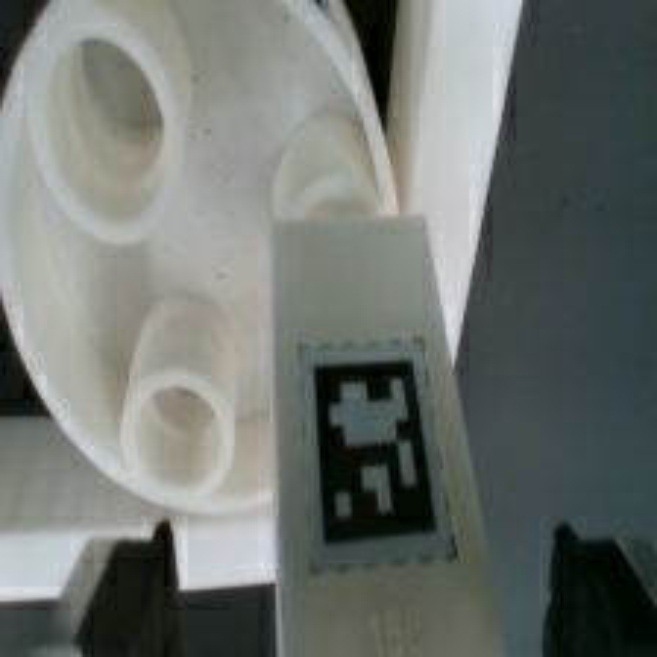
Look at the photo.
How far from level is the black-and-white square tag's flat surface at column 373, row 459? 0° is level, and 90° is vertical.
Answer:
73 degrees
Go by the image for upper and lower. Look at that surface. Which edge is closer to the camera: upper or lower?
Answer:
lower
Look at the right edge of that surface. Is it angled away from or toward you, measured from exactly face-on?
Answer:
away
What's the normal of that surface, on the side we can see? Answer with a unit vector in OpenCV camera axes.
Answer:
(0.09, -0.56, -0.82)
